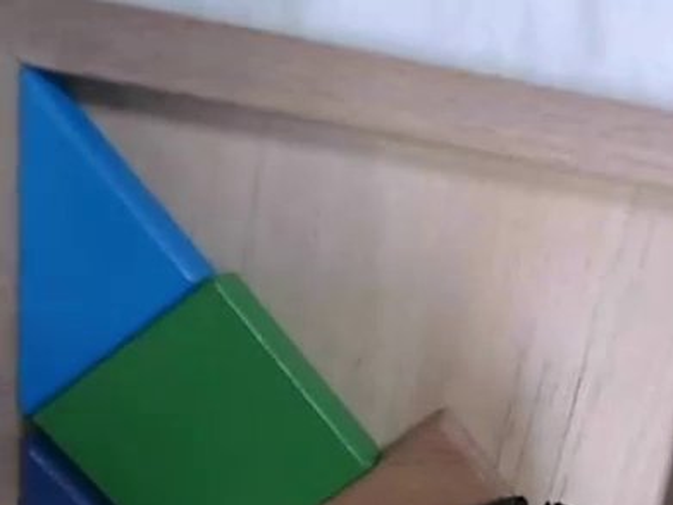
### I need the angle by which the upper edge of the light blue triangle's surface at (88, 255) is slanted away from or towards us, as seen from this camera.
towards by 6 degrees

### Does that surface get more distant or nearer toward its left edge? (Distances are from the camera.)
more distant

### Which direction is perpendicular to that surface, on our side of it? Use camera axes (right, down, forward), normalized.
[-0.24, 0.06, -0.97]

